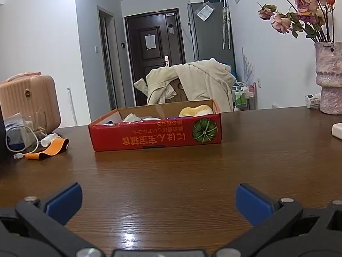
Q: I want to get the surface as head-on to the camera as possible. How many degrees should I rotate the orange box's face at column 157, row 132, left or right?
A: Turn it 9° right
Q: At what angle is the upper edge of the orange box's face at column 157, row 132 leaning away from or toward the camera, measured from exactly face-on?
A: 19° toward the camera
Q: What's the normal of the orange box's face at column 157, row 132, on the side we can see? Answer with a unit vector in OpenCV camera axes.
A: x=-0.10, y=0.31, z=-0.94
